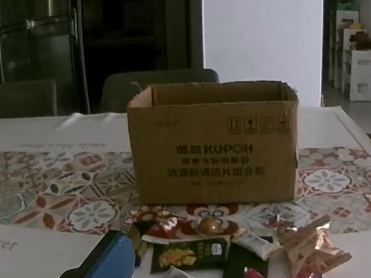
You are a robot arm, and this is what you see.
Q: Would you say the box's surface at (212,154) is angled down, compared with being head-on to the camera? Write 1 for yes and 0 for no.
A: 1
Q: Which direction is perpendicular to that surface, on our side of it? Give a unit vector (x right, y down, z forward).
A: x=-0.15, y=0.37, z=-0.92
